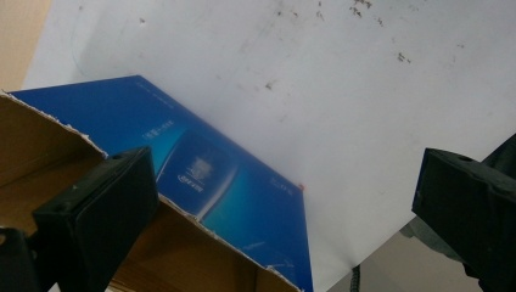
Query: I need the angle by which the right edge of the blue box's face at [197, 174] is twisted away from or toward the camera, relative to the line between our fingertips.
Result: 36 degrees away from the camera.
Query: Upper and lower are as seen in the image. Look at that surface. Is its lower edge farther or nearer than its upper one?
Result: Nearer.
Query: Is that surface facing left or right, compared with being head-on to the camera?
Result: Right.
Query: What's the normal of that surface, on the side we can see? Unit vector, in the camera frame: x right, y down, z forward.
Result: (0.59, -0.74, -0.32)
